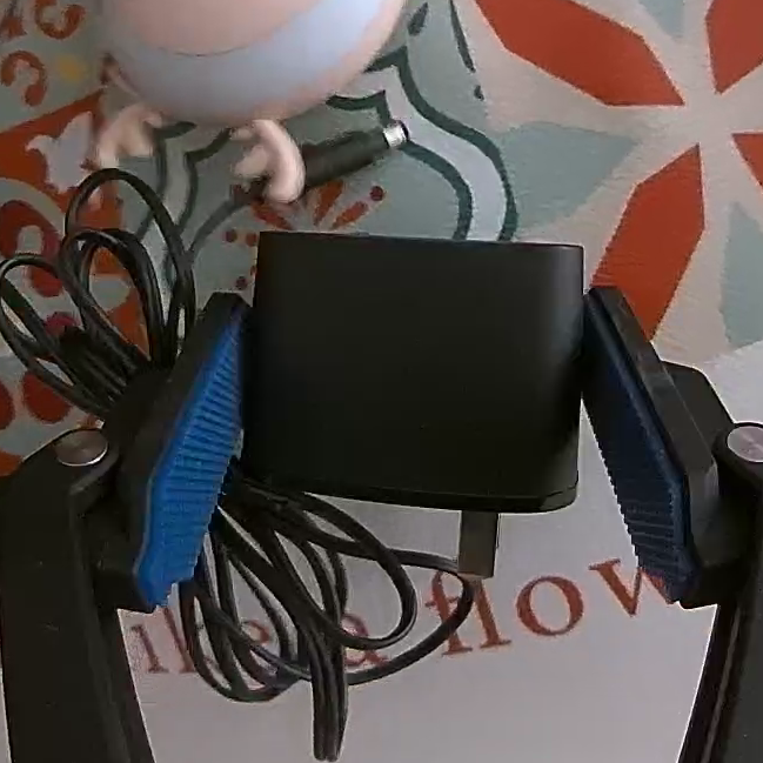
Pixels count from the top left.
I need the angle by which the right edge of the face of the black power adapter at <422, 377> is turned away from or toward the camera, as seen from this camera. 6 degrees toward the camera.
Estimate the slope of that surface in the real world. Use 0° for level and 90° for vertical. 5 degrees.
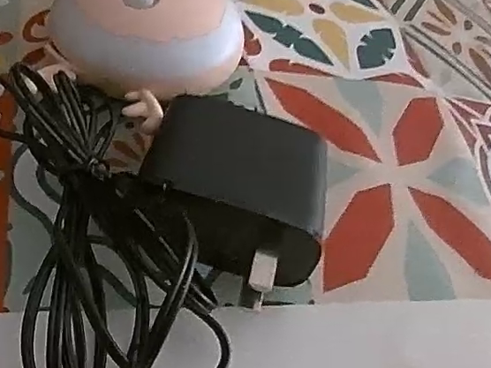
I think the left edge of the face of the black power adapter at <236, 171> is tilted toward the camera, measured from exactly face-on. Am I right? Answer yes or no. Yes.
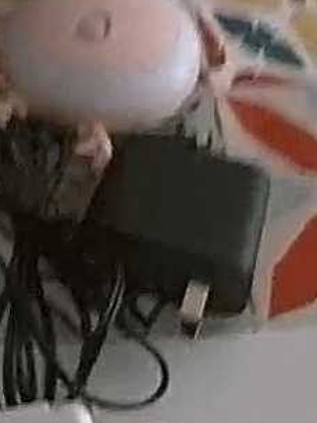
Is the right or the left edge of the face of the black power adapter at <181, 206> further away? The right edge.
